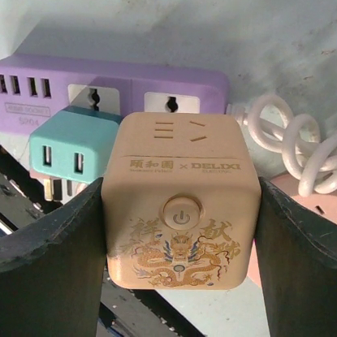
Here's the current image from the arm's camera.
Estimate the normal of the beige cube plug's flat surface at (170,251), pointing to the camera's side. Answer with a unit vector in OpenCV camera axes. (0.00, 0.43, -0.90)
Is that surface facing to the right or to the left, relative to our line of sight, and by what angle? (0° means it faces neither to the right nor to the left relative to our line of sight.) 0°
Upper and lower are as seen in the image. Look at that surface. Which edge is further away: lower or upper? Lower
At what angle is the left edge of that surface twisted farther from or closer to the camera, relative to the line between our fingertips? 2° closer
